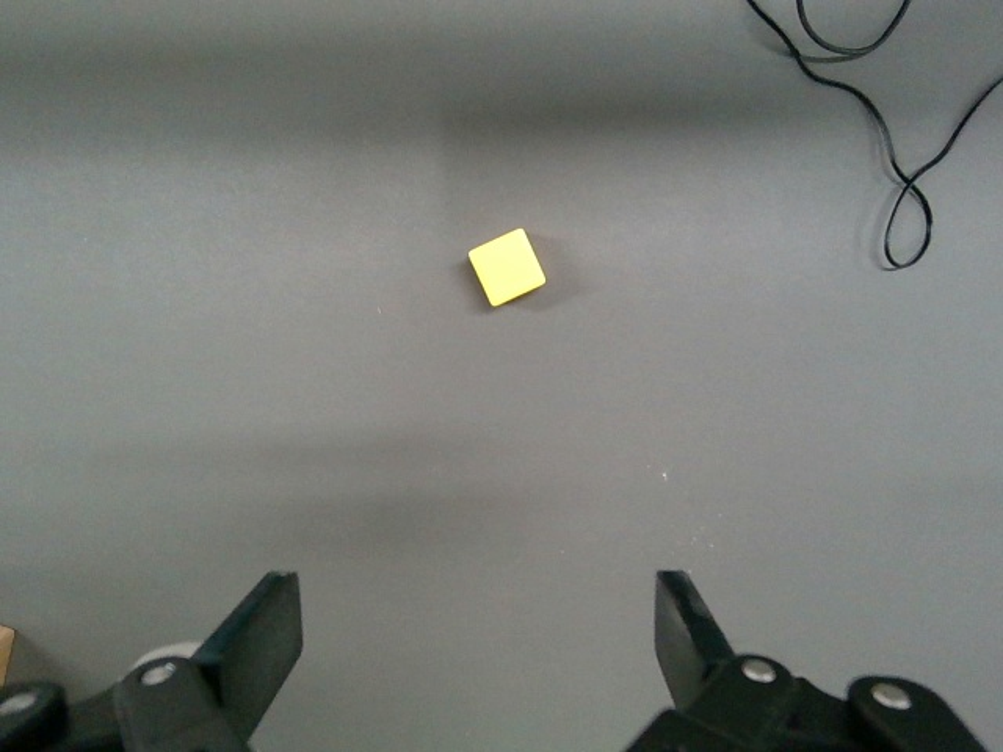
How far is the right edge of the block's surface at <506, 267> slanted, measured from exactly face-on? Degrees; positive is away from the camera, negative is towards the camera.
1
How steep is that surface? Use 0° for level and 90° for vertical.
3 deg.
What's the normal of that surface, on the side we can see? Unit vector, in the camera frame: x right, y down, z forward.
(0.00, 0.17, -0.99)
